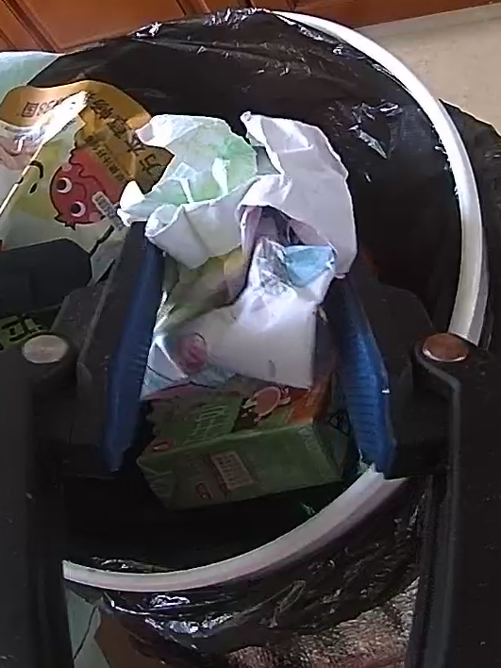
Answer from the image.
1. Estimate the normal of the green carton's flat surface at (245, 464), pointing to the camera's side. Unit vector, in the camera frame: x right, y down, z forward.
x=-0.13, y=0.59, z=-0.80
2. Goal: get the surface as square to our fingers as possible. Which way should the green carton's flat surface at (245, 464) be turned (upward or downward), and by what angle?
Turn it downward by 2°
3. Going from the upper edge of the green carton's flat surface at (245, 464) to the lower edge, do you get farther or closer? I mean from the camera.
Farther
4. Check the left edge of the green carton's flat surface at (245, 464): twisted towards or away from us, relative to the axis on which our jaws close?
Away from us
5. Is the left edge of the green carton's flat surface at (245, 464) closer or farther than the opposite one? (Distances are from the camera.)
Farther
